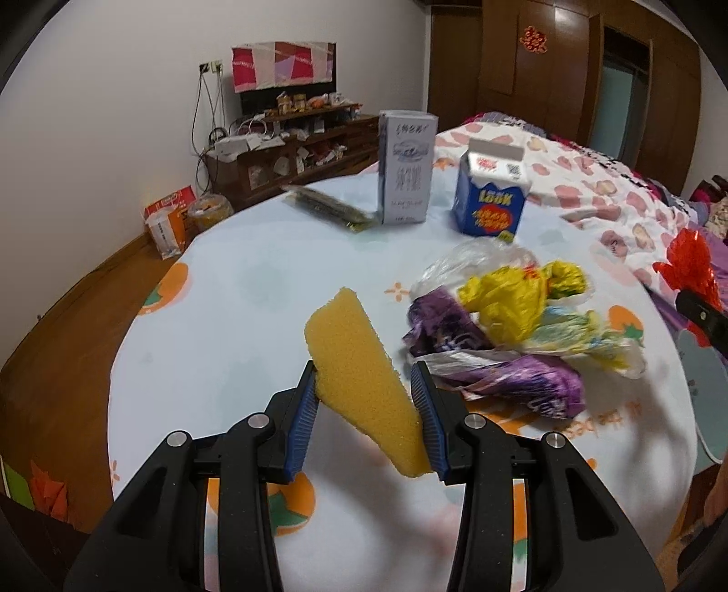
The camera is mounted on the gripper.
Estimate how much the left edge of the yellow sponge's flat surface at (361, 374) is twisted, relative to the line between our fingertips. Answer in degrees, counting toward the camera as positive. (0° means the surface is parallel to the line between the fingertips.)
-1

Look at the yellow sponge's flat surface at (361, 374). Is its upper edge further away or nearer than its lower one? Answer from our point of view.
further away

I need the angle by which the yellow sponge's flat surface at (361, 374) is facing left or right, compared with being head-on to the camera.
left by 1°

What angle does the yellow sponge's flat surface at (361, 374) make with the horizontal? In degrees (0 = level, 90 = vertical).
17°

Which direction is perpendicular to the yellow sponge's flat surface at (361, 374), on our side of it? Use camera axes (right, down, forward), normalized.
[0.00, -0.46, -0.89]

